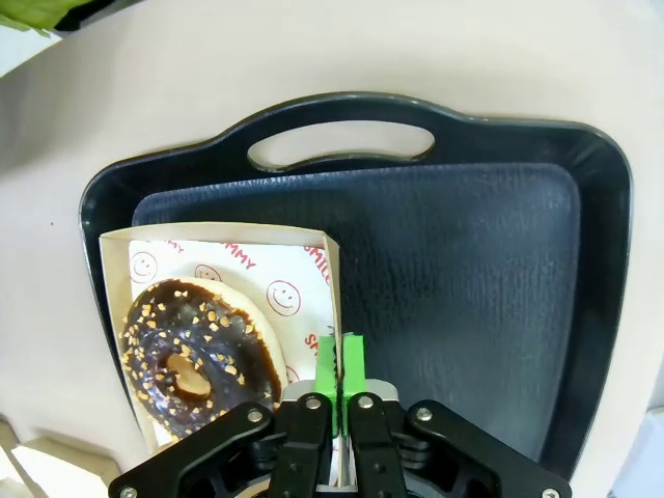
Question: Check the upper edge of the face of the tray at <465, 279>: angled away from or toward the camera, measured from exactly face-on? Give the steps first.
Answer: Normal (right, down, forward): x=-0.09, y=0.23, z=-0.97
Result: Toward the camera

